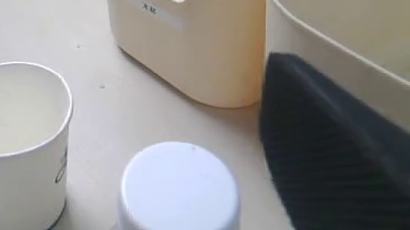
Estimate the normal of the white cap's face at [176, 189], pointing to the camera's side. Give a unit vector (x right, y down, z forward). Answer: x=0.04, y=-0.73, z=-0.68
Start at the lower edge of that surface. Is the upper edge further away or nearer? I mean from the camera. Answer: Further away
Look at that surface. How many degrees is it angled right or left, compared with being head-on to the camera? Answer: 1° right
